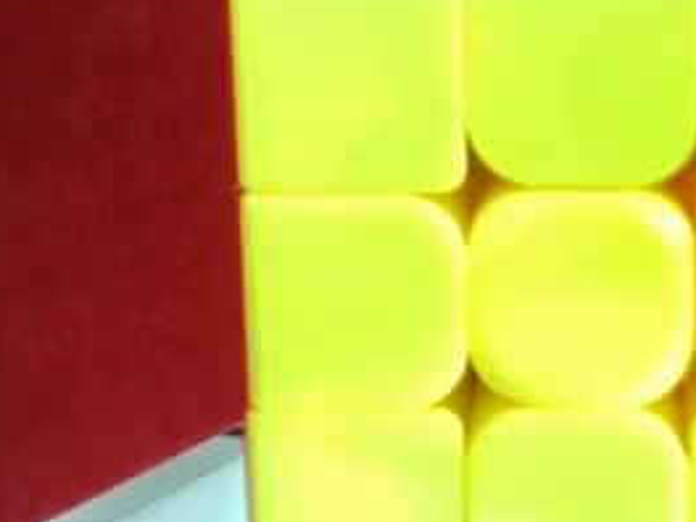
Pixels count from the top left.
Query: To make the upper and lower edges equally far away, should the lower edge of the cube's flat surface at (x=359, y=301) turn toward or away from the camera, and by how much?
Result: turn it 22° toward the camera
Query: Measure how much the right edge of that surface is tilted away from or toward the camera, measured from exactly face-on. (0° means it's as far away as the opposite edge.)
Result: 6° toward the camera
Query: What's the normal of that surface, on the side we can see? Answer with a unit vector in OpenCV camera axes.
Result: [-0.11, 0.35, -0.93]
